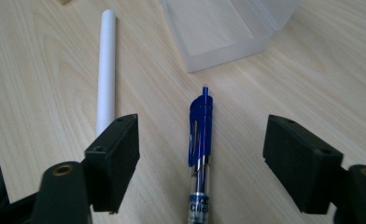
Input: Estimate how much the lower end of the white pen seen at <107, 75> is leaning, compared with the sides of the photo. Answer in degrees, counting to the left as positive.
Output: 1
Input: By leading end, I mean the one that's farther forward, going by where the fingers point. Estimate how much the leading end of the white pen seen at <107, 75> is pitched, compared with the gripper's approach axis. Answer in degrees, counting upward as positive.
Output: 47
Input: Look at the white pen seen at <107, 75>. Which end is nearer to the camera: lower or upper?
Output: lower
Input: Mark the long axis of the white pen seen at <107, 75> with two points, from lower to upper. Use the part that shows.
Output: <105, 136> and <108, 9>
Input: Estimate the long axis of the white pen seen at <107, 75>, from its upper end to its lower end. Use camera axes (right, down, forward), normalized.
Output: x=0.14, y=0.89, z=-0.42
